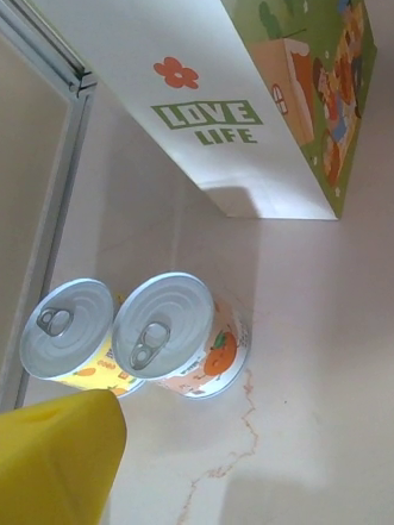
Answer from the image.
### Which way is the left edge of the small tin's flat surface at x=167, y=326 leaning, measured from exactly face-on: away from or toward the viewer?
Away from the viewer

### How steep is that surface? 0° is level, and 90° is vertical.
1°

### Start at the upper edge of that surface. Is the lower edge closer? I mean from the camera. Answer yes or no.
Yes

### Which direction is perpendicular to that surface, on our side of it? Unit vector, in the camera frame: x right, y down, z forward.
x=-0.48, y=-0.43, z=-0.76

